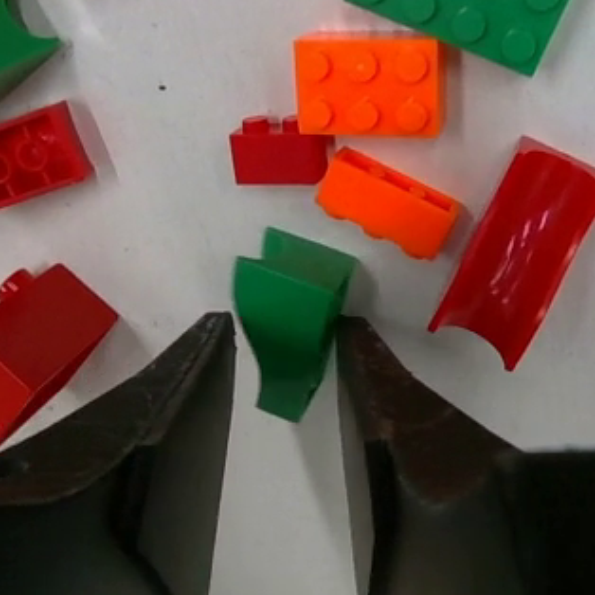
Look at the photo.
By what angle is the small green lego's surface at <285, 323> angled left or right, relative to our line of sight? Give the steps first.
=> Normal (right, down, forward): (-0.37, 0.44, -0.82)
Result: 26 deg left
